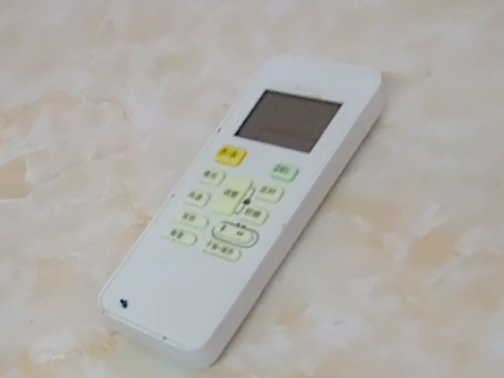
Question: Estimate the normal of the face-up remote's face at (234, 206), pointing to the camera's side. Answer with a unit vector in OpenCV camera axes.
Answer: x=-0.25, y=-0.67, z=-0.70

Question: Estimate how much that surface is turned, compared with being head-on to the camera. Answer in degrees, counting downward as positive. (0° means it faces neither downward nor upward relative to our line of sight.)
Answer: -43

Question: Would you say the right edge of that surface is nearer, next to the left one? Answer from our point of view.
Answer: Yes.

